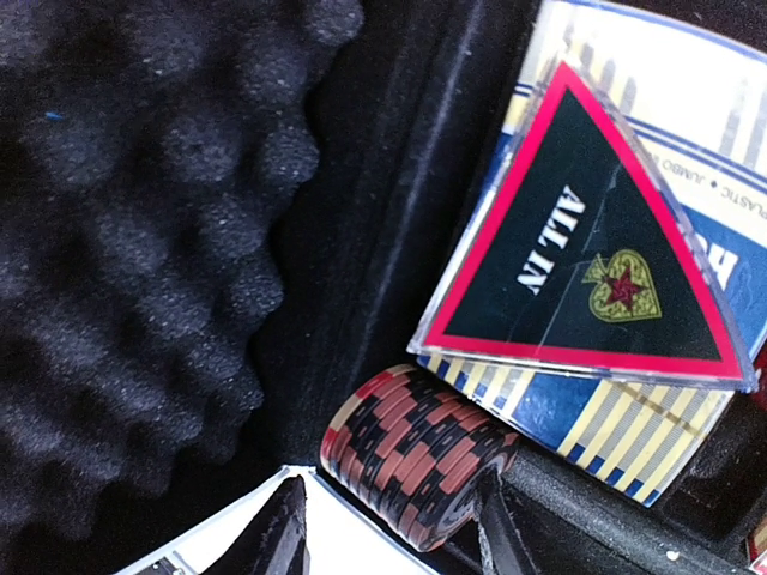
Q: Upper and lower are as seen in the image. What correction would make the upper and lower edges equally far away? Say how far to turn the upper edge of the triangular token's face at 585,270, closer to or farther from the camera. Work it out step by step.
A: Normal (right, down, forward): x=-0.60, y=0.11, z=-0.80
Result: Turn it farther from the camera by 4 degrees
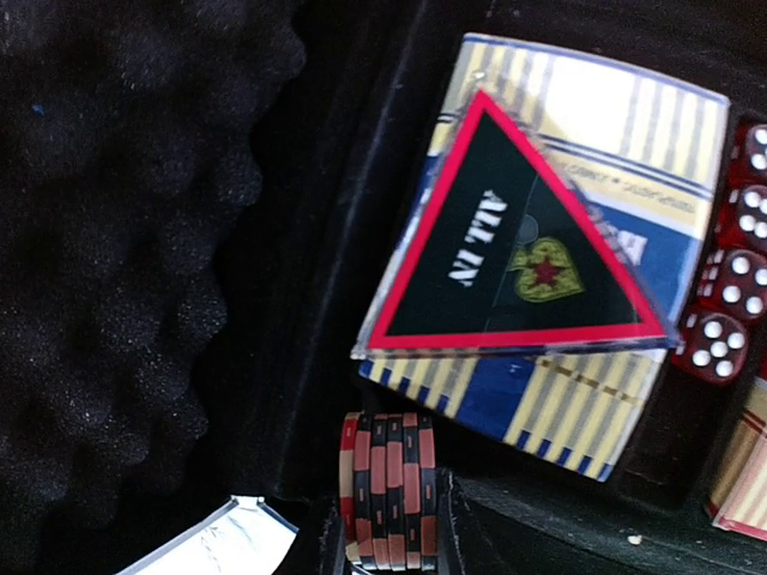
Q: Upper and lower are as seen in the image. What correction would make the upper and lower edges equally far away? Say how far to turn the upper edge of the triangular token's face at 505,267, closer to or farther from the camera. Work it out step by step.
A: Normal (right, down, forward): x=-0.39, y=0.00, z=-0.92
Result: Turn it closer to the camera by 3 degrees
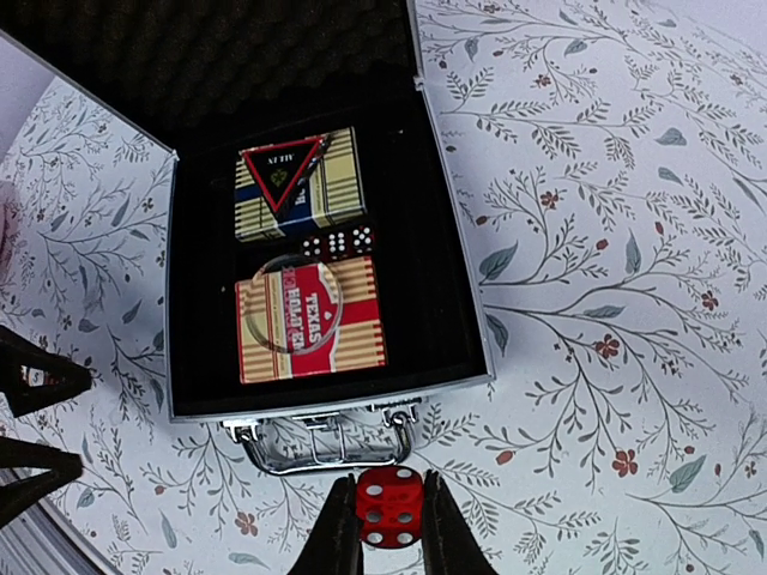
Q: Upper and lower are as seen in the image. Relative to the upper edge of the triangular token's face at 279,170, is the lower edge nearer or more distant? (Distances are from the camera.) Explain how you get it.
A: Normal (right, down, forward): x=-0.18, y=-0.25, z=-0.95
Result: Nearer
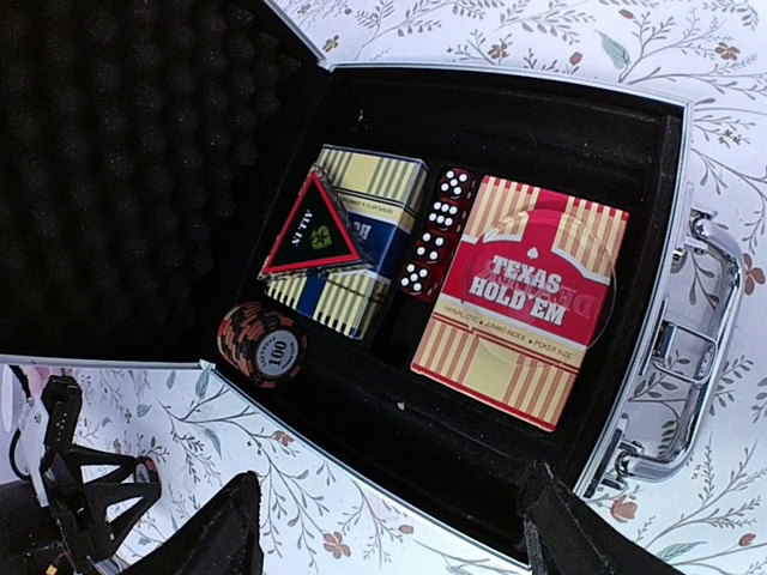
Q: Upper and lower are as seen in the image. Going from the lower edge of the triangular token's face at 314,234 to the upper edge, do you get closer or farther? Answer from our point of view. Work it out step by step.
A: Normal (right, down, forward): x=-0.47, y=-0.20, z=-0.86
Result: Farther
